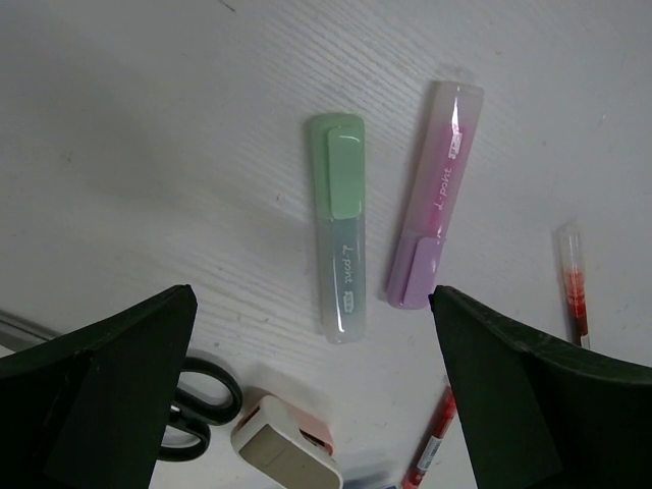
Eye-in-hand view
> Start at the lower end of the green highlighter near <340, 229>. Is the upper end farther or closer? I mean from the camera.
closer
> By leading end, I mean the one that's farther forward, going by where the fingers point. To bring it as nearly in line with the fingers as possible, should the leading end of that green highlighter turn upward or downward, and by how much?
turn it downward by 68 degrees
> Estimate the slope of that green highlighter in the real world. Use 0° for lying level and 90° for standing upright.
6 degrees
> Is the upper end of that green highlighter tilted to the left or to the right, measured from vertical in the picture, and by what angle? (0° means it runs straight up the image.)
to the left by 2 degrees
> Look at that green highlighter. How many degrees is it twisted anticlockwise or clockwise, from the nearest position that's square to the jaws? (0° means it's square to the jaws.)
anticlockwise by 2 degrees
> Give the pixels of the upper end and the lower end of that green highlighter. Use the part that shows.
<336, 113> and <343, 343>
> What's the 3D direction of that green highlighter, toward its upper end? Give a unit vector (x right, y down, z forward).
(-0.04, -0.88, -0.48)
